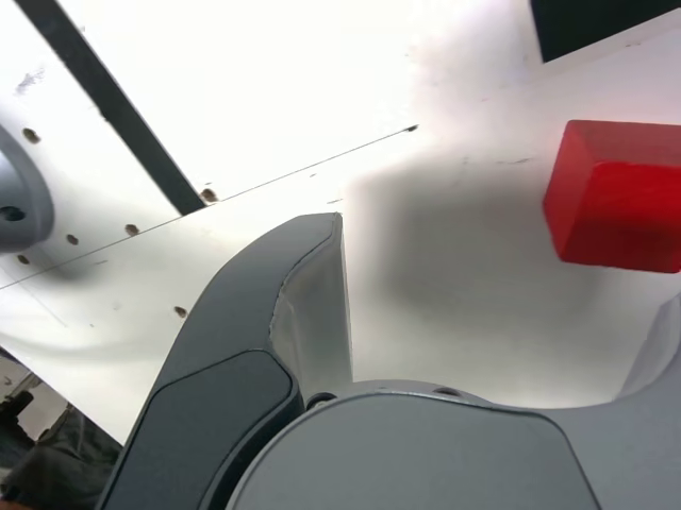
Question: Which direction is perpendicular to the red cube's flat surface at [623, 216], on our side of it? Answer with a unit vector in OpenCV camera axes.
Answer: [-0.30, 0.59, -0.75]

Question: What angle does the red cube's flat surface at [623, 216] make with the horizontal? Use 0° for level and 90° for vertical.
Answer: 5°.

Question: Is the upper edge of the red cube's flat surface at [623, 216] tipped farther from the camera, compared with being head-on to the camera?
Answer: No.

